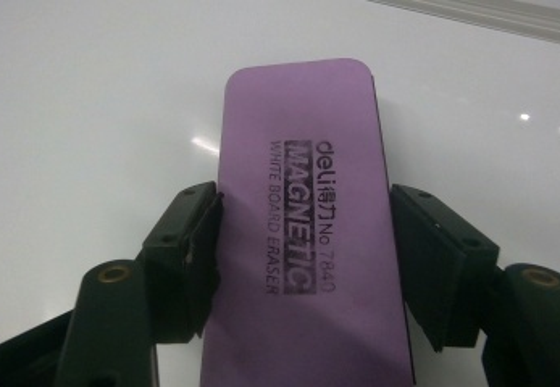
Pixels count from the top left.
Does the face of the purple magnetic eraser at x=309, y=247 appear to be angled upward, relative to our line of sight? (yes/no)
yes
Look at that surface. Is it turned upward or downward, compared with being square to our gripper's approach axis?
upward
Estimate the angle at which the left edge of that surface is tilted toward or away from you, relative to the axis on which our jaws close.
away from me by 9°
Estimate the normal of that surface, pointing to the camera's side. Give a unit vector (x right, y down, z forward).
x=-0.12, y=-0.38, z=-0.92
